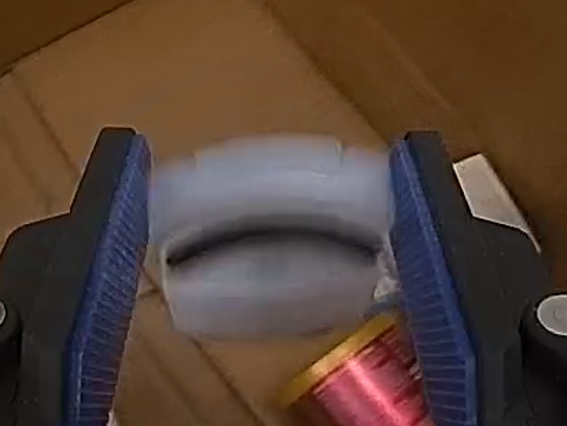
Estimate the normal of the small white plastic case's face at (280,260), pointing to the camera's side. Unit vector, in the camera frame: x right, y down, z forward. (0.07, 0.21, -0.98)
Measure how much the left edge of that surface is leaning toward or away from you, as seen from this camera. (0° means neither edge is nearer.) 4 degrees toward
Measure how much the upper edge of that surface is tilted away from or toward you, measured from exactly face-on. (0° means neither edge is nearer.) 15 degrees toward
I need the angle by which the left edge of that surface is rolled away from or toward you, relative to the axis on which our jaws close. 2 degrees toward
